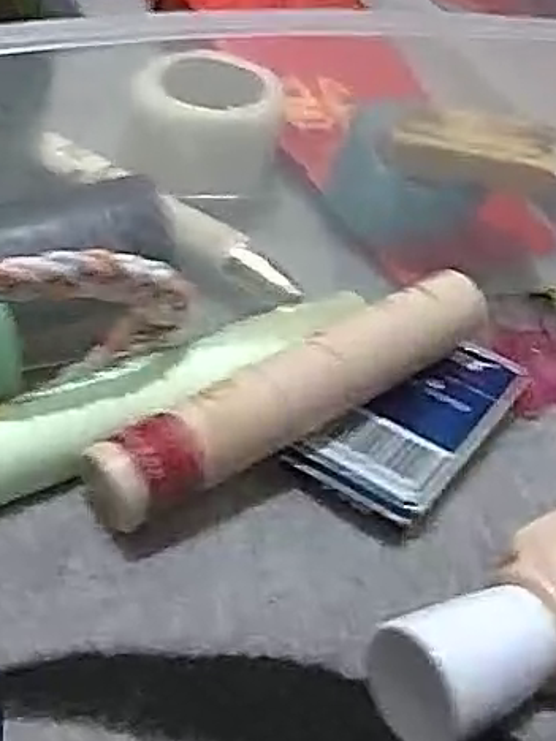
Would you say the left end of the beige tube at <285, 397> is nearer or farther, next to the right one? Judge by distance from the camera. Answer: nearer
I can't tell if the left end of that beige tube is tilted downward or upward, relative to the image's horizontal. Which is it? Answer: down
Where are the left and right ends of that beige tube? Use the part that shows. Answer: <89, 504> and <481, 291>
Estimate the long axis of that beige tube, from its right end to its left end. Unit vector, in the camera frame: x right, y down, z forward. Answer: (-0.77, 0.40, -0.50)
